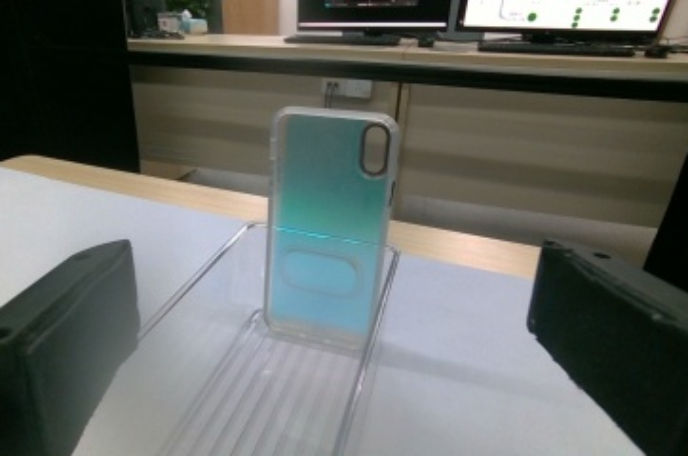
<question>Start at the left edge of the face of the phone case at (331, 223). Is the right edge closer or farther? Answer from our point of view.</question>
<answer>closer</answer>
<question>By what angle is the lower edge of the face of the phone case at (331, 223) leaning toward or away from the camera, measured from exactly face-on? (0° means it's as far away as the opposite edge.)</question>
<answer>away by 22°</answer>
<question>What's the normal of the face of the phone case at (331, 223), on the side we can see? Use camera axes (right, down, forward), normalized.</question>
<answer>x=-0.19, y=0.38, z=-0.90</answer>
